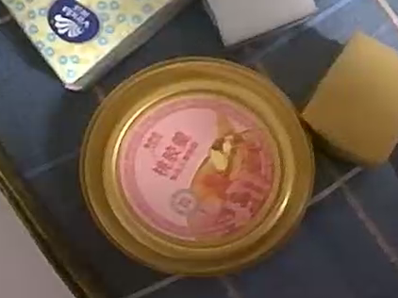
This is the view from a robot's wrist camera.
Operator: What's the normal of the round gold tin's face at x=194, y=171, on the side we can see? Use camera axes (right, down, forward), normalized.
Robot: [0.02, -0.02, -1.00]
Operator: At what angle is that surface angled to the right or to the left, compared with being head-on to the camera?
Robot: 1 degree right
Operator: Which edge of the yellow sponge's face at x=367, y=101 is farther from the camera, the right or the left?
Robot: right
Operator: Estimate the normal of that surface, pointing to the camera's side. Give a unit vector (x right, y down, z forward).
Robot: [0.10, -0.03, -1.00]
